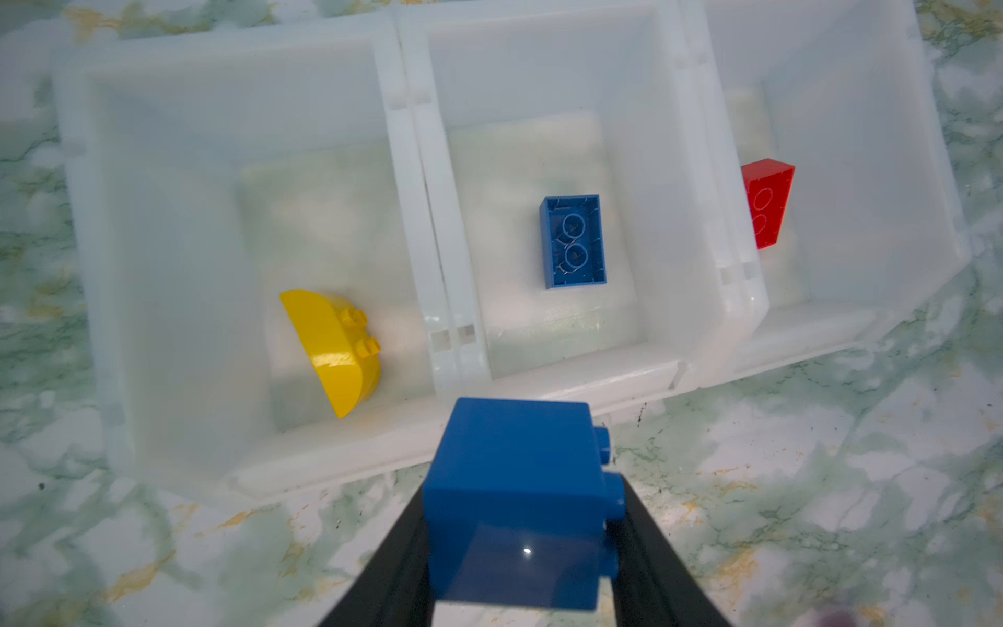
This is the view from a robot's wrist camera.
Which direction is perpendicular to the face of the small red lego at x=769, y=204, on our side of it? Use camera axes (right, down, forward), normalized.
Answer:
x=0.08, y=0.55, z=-0.83
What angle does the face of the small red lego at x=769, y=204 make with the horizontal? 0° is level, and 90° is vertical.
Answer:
33°.
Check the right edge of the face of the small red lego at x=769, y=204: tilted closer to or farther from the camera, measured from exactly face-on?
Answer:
Farther.
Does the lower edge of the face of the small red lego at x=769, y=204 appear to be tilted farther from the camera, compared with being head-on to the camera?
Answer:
Yep.
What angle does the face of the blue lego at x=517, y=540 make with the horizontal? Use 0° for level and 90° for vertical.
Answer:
15°.
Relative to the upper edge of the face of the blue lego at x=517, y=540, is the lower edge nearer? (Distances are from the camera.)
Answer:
Nope.
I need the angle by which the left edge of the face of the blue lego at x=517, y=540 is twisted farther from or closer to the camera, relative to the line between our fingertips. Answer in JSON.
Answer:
{"direction": "farther", "degrees": 2}
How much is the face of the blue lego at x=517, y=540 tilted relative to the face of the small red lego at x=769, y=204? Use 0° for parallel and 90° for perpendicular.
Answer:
23°.
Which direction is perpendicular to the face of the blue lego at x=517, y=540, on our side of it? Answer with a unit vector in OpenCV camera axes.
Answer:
x=-0.09, y=0.23, z=-0.97
